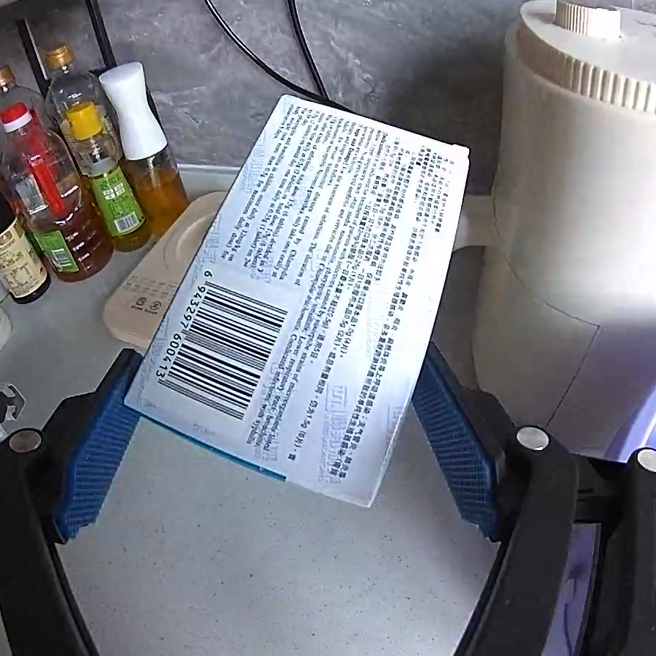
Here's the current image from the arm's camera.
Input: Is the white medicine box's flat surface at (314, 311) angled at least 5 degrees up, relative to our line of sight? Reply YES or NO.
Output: YES
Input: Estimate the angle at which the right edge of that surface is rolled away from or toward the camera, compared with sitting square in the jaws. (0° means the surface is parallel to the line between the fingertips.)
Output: 3 degrees toward
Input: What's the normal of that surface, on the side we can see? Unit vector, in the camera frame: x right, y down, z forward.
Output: (0.07, -0.23, -0.97)
